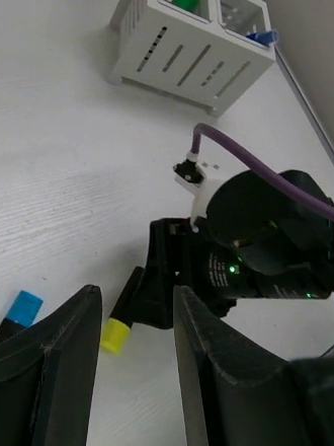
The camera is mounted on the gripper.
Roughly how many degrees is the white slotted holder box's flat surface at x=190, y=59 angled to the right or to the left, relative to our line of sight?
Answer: 6° to the right
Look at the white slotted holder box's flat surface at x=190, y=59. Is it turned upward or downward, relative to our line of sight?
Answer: downward
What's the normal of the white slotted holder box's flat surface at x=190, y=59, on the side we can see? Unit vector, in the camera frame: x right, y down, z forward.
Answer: x=0.04, y=0.91, z=-0.40
